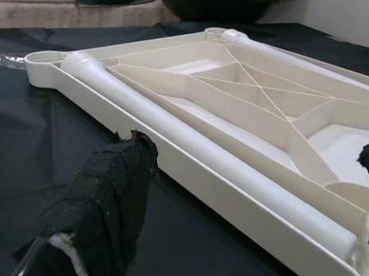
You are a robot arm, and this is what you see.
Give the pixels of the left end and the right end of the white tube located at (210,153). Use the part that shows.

(66,57) and (354,248)

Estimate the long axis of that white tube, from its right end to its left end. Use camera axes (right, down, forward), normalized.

x=-0.64, y=-0.43, z=0.64

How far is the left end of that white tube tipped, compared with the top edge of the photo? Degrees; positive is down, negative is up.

-34

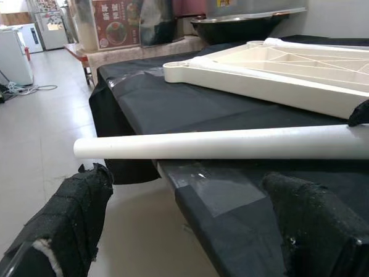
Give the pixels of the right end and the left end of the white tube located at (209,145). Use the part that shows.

(368,140) and (74,149)

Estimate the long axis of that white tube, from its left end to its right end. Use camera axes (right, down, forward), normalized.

x=0.98, y=-0.04, z=-0.19

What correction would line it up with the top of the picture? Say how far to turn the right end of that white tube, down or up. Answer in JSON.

{"turn": "down", "degrees": 2}

